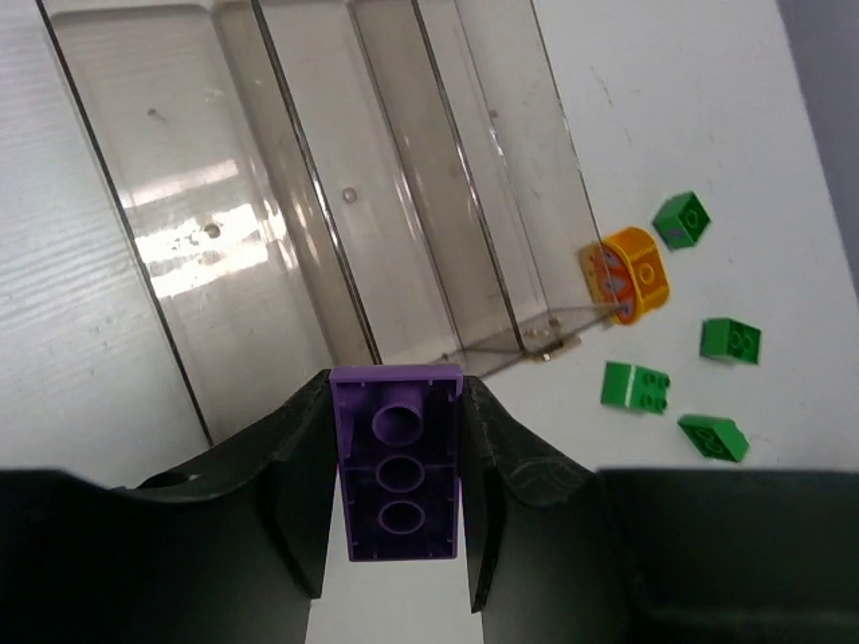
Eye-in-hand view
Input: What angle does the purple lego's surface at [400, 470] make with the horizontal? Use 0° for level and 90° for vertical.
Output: 31 degrees
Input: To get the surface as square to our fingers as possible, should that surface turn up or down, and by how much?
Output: turn it 32 degrees down
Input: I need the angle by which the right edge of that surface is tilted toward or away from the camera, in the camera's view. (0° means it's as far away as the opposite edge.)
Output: 1 degree away
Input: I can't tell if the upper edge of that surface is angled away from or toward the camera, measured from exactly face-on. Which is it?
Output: toward
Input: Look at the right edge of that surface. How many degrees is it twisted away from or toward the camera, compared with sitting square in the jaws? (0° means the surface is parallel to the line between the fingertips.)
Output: 3 degrees away
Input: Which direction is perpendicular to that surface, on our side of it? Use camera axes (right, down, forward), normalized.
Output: x=0.07, y=0.31, z=-0.95
